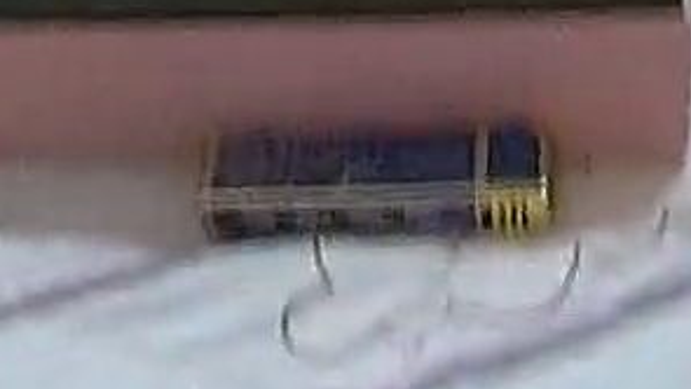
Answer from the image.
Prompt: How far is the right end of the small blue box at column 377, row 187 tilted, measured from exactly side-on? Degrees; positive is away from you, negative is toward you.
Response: -8

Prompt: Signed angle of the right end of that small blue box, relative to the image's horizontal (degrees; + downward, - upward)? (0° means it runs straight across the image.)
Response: -2

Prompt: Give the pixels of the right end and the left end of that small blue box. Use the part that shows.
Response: column 553, row 180 and column 200, row 191

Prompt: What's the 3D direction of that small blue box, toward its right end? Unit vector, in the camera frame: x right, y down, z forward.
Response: [0.99, -0.03, -0.16]

